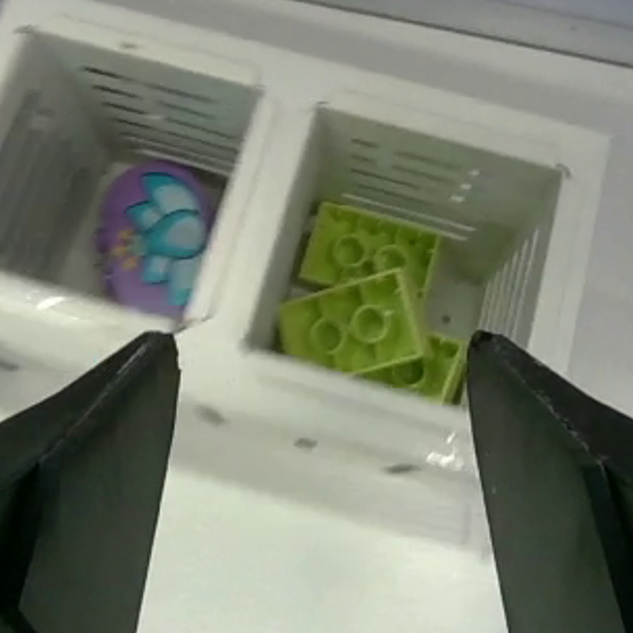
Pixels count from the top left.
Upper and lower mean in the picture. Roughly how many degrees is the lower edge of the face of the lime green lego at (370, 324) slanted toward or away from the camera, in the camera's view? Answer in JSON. {"direction": "toward", "degrees": 2}
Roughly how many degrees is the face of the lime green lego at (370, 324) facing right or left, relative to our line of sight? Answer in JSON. {"direction": "left", "degrees": 11}
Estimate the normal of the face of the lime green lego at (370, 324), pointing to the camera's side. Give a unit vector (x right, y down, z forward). [-0.25, -0.04, -0.97]
